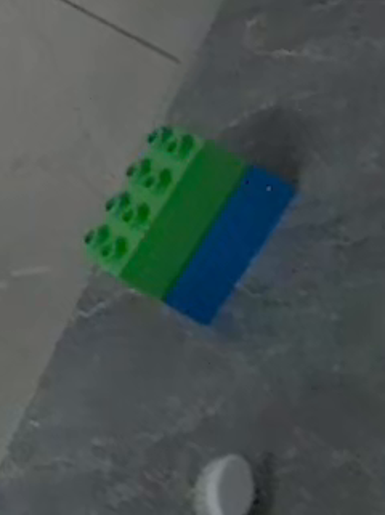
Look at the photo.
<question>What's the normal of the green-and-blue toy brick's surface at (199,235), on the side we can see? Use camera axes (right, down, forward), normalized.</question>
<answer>[0.38, 0.24, -0.89]</answer>
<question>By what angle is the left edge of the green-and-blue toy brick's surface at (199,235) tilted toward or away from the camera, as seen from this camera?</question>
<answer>23° toward the camera</answer>
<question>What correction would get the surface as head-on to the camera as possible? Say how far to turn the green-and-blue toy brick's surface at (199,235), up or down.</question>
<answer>turn it 14° up</answer>
